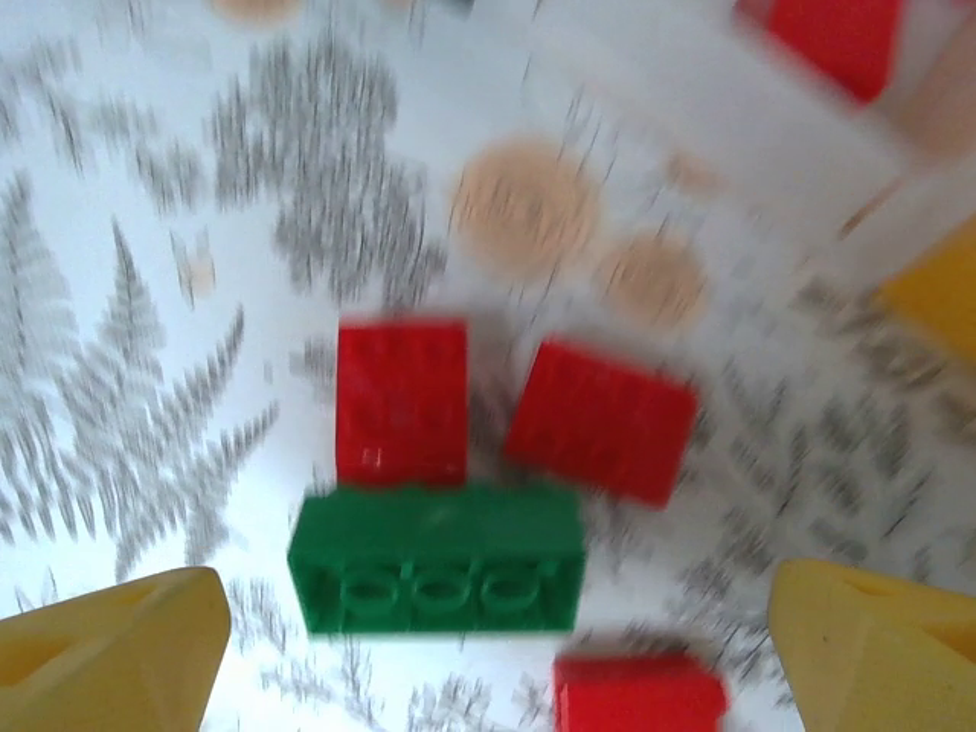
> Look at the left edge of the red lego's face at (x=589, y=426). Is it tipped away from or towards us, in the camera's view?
Towards us
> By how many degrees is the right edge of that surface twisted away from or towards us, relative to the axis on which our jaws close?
5 degrees away from us
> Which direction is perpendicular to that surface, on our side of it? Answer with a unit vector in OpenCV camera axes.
[0.09, -0.11, -0.99]
